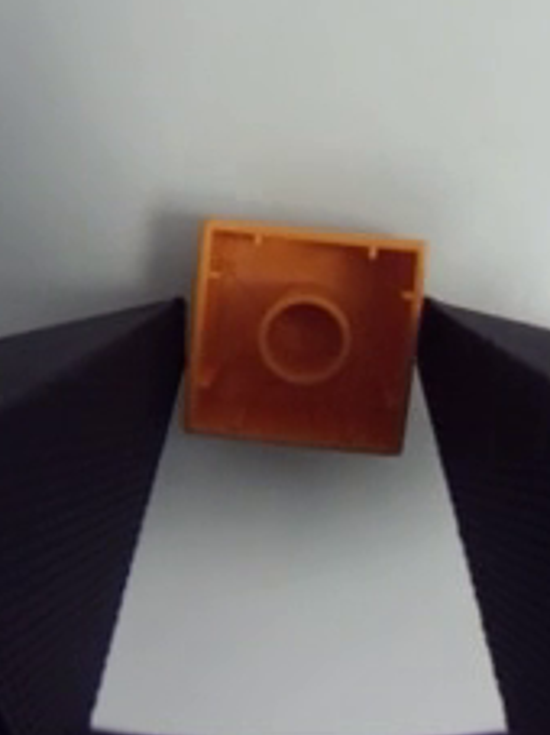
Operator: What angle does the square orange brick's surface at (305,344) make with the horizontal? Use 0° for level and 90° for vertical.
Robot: 3 deg.
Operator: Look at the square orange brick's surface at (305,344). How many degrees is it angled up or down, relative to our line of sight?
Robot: 14 deg down.
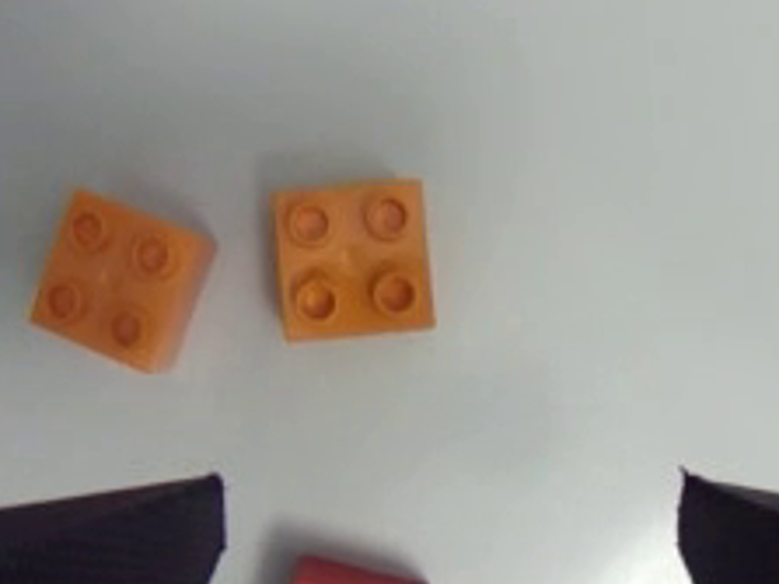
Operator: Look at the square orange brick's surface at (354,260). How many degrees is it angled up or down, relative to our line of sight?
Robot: 2 deg up.
